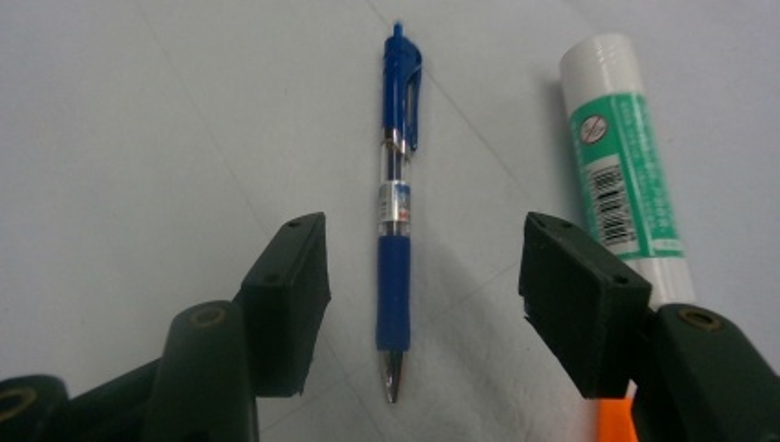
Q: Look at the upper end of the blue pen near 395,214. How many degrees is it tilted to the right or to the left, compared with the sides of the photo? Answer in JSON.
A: {"direction": "right", "degrees": 2}
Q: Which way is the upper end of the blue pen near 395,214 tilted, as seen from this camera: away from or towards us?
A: away
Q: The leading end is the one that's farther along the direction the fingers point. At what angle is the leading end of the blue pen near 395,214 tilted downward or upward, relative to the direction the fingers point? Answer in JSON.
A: {"direction": "up", "degrees": 55}
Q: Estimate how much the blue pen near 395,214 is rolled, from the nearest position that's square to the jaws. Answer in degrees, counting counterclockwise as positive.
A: -3
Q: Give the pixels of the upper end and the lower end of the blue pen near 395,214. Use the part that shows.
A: 402,24 and 388,402
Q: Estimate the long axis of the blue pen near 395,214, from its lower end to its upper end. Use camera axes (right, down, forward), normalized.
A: [0.04, -0.96, 0.29]
